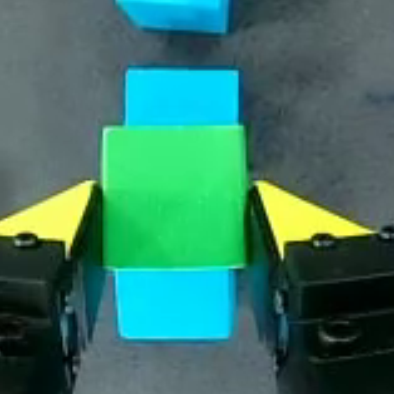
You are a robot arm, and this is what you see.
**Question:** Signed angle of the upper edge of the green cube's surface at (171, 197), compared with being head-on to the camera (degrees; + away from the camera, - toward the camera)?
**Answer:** 1

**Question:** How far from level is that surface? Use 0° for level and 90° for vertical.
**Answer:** 8°

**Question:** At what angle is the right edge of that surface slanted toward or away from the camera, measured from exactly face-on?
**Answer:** toward by 3°

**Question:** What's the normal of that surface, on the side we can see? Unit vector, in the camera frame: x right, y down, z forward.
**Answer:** (0.00, -0.02, -1.00)

